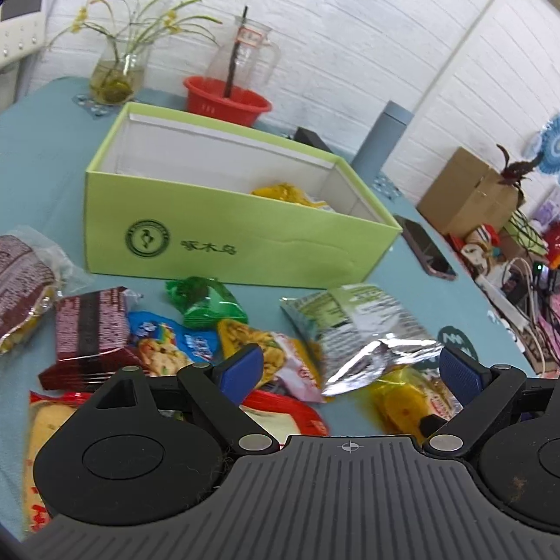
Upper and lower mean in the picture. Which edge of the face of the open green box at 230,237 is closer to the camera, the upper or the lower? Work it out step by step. Normal (right, down, forward): x=0.27, y=0.72, z=-0.63
Result: Upper
